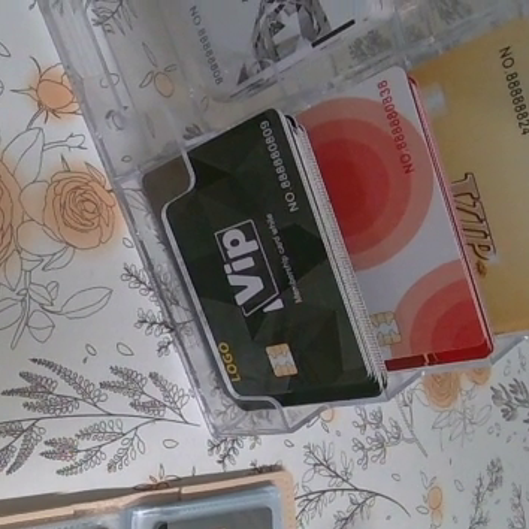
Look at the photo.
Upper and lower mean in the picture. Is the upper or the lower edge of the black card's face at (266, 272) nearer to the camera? Upper.
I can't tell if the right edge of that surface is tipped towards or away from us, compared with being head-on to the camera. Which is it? Towards.
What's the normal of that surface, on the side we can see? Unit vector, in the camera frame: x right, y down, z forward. x=-0.37, y=0.19, z=-0.91
